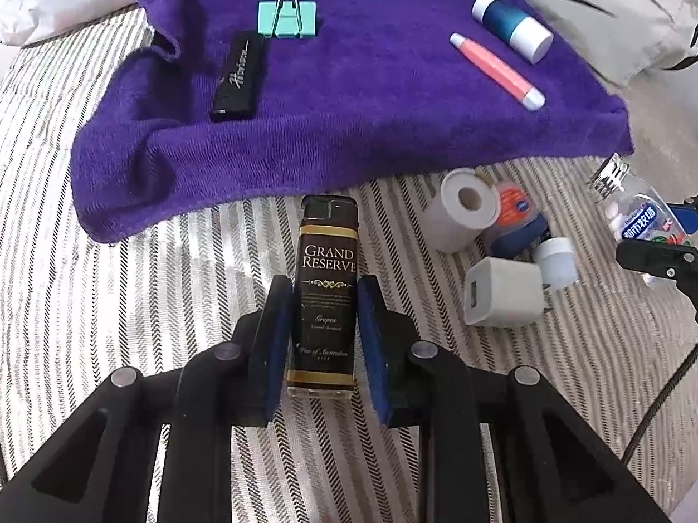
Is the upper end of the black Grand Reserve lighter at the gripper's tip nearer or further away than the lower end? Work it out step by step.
Ends: upper (333, 195); lower (317, 393)
Axis, lower to upper (right, down, forward): x=0.05, y=-0.94, z=0.34
Result: further away
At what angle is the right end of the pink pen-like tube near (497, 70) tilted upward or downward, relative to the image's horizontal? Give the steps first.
Ends: right (541, 108); left (451, 35)
Result: 39° down
